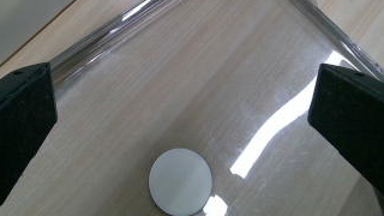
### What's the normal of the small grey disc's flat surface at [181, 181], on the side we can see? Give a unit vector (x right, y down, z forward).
x=0.17, y=-0.15, z=-0.97

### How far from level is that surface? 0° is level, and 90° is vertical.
2°

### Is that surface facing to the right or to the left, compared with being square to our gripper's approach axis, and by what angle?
5° right

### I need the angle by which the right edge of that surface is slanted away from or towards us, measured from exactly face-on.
8° away

